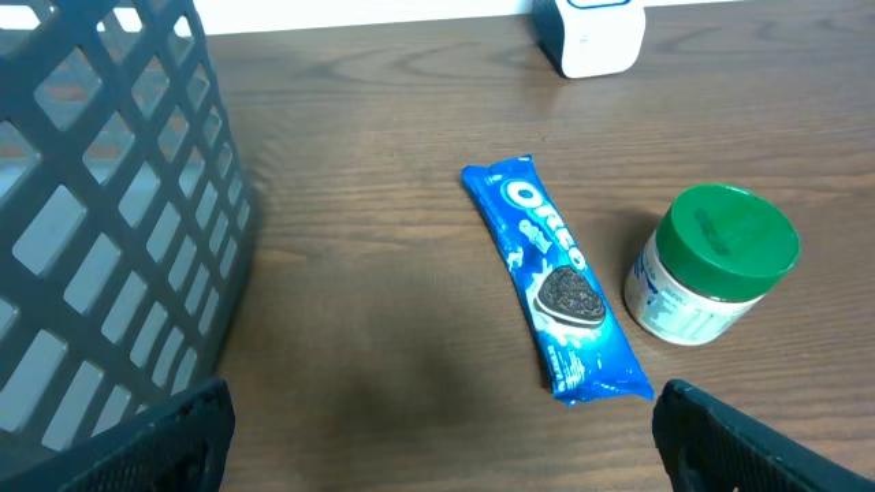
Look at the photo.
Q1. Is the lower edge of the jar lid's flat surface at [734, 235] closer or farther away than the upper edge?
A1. Closer

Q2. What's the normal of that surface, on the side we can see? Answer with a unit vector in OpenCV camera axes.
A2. [-0.03, -0.60, -0.80]

